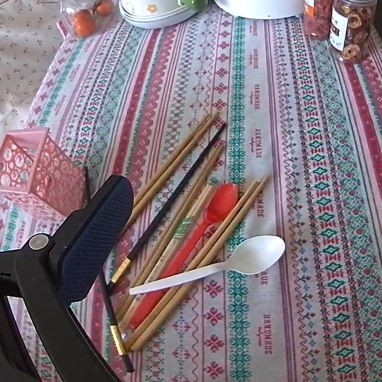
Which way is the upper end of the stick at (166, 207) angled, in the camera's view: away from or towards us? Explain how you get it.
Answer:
Ends: upper (226, 123); lower (108, 289)
Axis, lower to upper (right, down, forward): [0.56, -0.80, 0.21]
Result: Away
